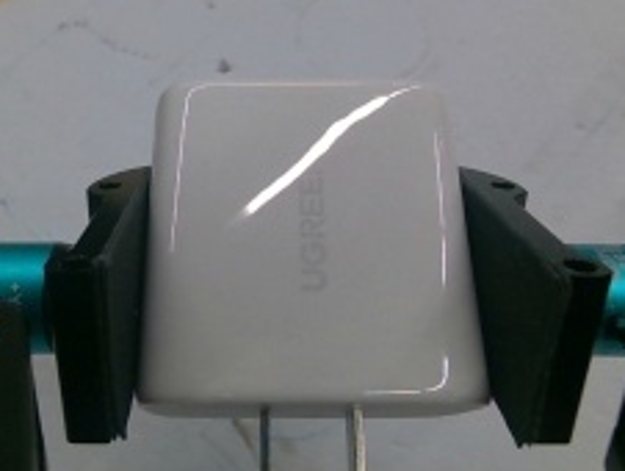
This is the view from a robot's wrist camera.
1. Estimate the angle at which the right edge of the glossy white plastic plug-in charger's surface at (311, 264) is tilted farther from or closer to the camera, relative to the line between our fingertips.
closer by 2°
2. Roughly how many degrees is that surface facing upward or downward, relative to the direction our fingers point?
up by 40°
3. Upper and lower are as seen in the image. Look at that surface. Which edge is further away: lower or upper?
upper
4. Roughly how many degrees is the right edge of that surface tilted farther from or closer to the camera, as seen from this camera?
farther by 4°
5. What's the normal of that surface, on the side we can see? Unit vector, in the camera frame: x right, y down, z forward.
[0.06, -0.34, -0.94]
